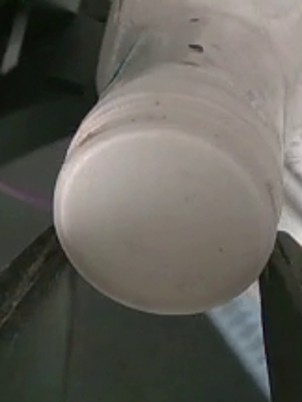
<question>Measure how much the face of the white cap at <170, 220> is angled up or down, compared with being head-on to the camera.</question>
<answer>Down by 29 degrees.</answer>
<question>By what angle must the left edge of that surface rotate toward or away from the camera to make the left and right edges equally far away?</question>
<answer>Turn it toward the camera by 7 degrees.</answer>
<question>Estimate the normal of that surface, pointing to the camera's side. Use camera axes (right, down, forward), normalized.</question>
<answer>x=-0.13, y=0.45, z=-0.88</answer>
